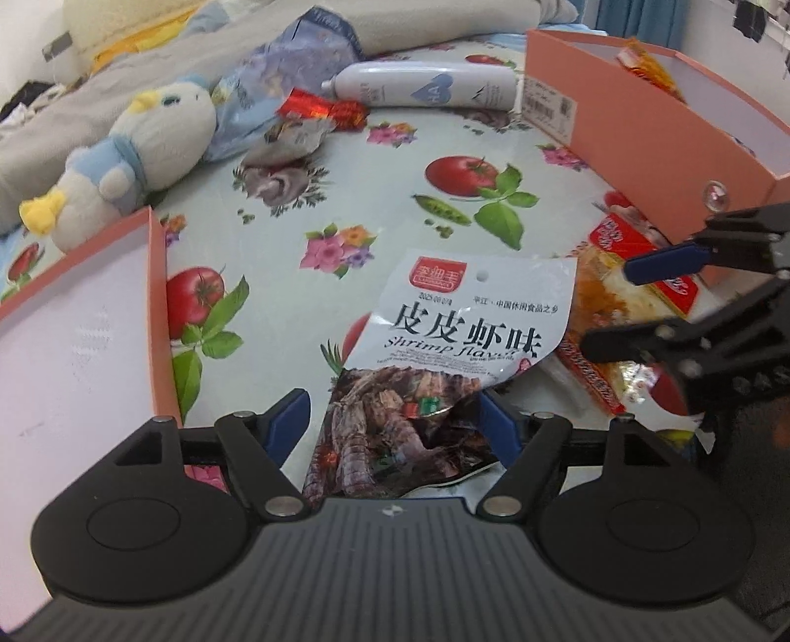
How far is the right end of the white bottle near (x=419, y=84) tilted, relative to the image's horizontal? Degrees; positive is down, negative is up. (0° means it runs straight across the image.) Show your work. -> Ends: right (x=516, y=92); left (x=322, y=87)
Result: 2
